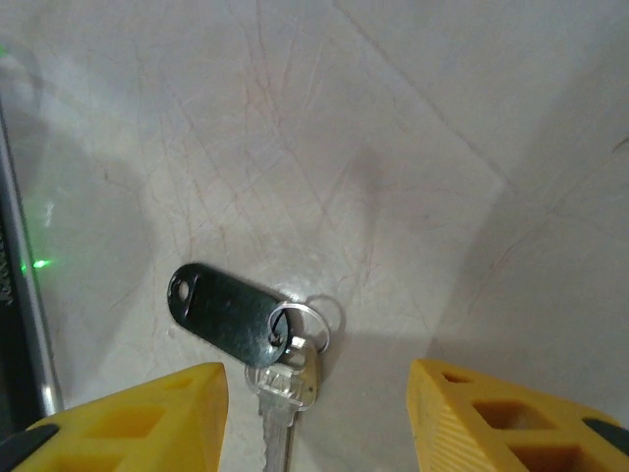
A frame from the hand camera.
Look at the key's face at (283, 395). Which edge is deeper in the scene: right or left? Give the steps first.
Normal (right, down, forward): x=-0.46, y=-0.03, z=-0.89
Result: Left.
